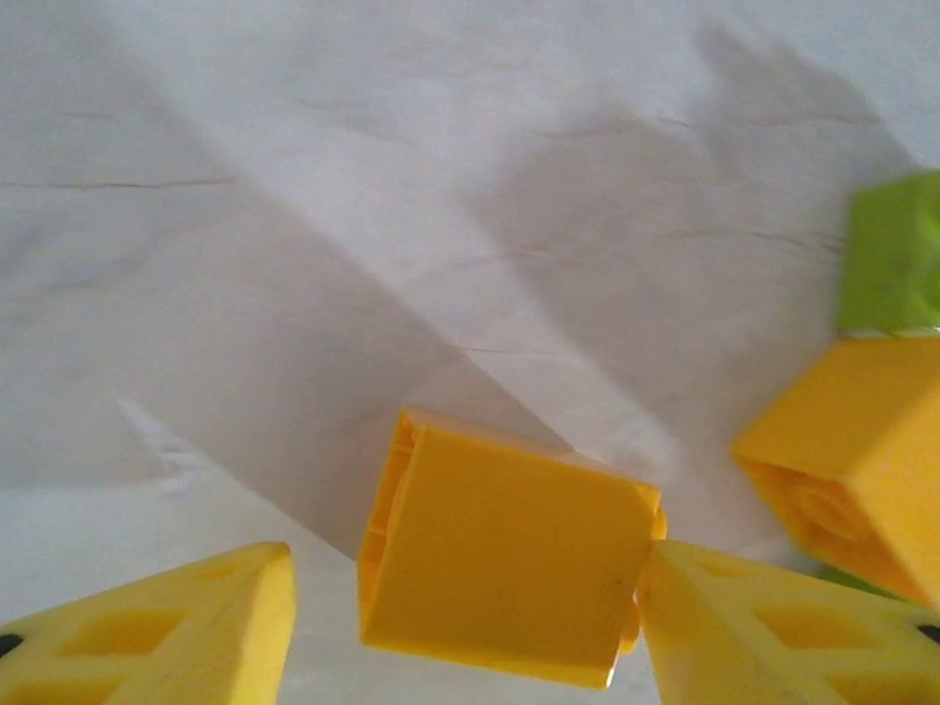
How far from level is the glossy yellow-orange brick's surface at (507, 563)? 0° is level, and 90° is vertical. 5 deg
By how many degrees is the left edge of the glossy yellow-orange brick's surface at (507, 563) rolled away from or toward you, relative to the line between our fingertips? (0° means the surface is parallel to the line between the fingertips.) Toward me by 8 deg
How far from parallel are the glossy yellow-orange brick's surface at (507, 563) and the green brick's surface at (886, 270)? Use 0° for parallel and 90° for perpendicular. 86 deg
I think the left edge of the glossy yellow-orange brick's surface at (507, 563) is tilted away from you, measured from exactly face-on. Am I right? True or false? False
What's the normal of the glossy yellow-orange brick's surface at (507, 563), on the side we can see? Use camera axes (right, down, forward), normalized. [0.16, -0.07, -0.99]
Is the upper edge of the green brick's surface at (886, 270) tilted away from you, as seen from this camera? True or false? True
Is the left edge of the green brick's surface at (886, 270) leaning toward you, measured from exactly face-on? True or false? False
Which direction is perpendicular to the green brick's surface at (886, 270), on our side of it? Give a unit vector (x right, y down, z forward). [-0.97, -0.12, -0.22]
